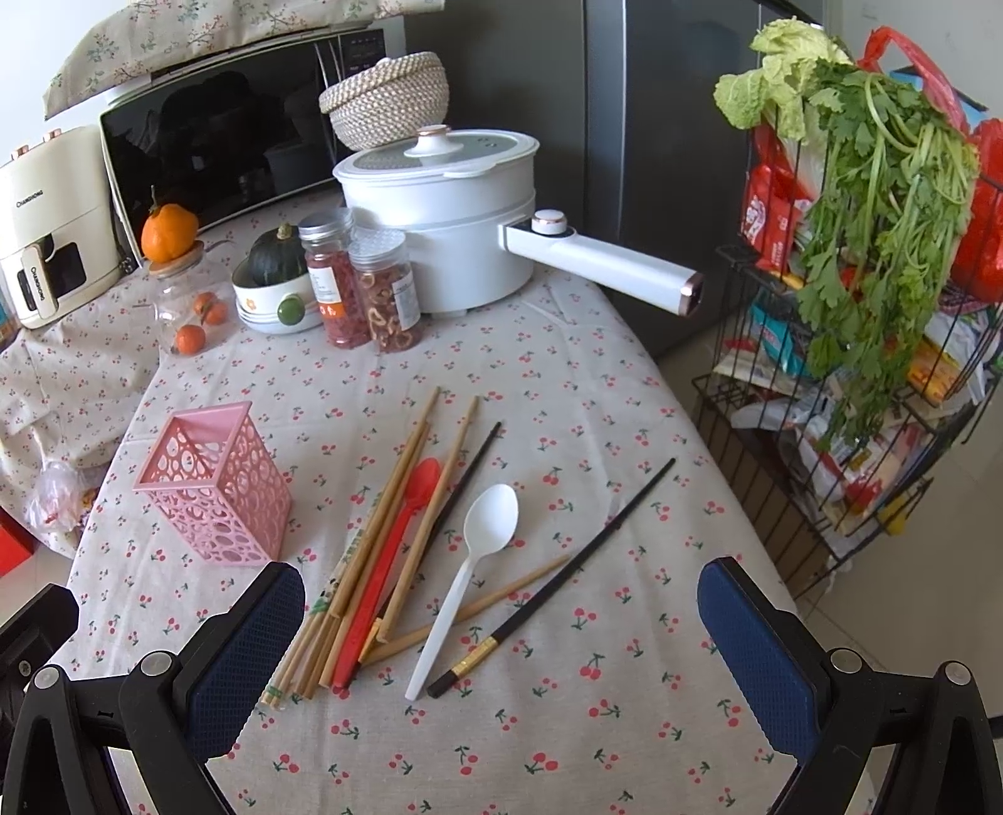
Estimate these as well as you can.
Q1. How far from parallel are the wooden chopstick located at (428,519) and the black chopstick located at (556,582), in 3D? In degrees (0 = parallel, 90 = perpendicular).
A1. 35°

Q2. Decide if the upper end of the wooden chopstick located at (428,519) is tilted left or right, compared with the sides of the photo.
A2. Right

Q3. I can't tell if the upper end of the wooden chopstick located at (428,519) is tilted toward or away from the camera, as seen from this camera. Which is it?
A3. Away from the camera

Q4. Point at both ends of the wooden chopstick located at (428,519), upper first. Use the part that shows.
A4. (477,396) and (382,642)

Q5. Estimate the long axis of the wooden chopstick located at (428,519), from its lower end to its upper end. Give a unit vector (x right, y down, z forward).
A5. (0.20, -0.61, 0.77)

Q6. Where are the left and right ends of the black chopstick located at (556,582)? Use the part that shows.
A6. (429,695) and (674,458)

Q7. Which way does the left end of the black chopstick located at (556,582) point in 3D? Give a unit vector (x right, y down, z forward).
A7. (-0.71, 0.49, -0.50)

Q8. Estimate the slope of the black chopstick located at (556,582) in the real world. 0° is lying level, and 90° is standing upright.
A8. 1°

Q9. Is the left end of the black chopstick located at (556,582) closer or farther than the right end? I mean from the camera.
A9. Closer

